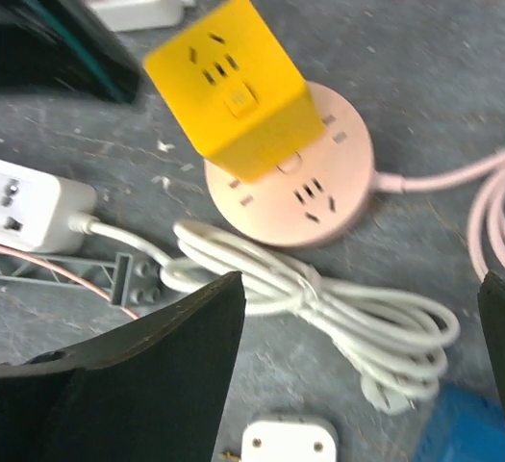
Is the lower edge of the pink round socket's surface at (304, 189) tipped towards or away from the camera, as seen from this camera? towards the camera
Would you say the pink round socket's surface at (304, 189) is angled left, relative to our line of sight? yes
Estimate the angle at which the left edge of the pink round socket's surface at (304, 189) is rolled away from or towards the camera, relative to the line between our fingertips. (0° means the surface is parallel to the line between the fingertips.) away from the camera by 3 degrees
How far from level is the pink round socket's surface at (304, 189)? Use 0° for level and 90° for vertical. 0 degrees
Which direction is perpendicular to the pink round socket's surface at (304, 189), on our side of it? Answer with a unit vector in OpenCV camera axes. (-0.31, -0.12, -0.94)
